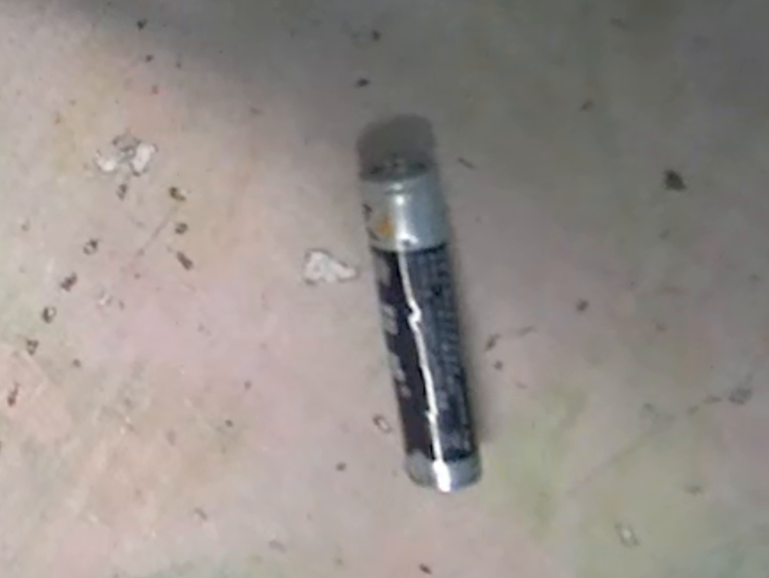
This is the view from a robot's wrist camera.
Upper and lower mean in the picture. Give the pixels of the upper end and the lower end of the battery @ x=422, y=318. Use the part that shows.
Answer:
x=396, y=155 and x=449, y=492
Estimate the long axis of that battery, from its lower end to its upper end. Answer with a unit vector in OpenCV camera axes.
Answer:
x=-0.11, y=-0.93, z=-0.34
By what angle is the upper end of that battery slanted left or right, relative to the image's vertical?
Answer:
9° left
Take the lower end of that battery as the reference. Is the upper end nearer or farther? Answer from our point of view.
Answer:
Nearer
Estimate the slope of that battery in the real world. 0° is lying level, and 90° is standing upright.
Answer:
0°
